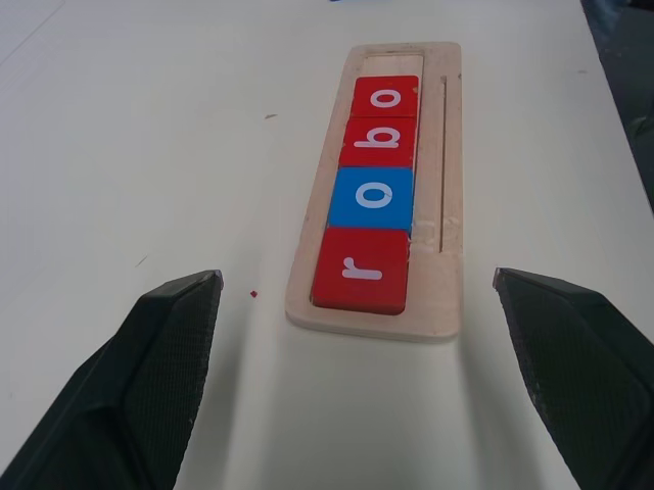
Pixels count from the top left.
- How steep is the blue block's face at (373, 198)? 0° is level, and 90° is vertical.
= 1°
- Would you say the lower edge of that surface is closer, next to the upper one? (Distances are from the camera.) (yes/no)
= yes
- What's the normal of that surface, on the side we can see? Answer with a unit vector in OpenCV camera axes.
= (-0.14, -0.57, -0.81)
